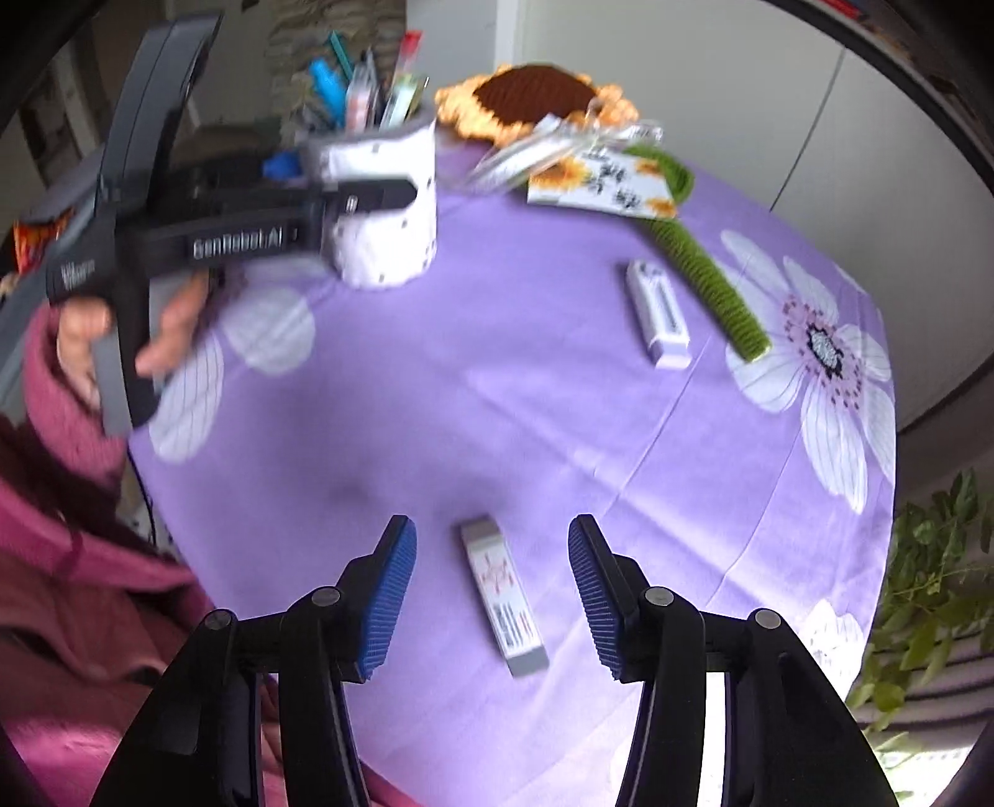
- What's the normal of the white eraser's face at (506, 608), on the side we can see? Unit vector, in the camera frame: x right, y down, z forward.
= (0.04, -0.50, -0.87)
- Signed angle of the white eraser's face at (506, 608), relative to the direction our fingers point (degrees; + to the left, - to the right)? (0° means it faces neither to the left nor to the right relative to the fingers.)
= -2
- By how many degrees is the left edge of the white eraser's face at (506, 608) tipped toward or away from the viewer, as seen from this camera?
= toward the viewer by 4 degrees
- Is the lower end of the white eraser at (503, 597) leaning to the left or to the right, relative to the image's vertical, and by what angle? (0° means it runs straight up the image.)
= to the right by 20 degrees
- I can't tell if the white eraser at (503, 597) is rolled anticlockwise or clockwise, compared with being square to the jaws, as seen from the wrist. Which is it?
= anticlockwise
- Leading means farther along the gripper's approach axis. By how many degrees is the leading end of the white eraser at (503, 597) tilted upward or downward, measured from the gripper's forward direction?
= upward by 49 degrees
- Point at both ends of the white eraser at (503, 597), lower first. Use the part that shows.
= (531, 673) and (476, 520)
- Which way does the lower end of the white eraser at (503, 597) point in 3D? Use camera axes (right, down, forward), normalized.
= (0.33, 0.82, -0.46)
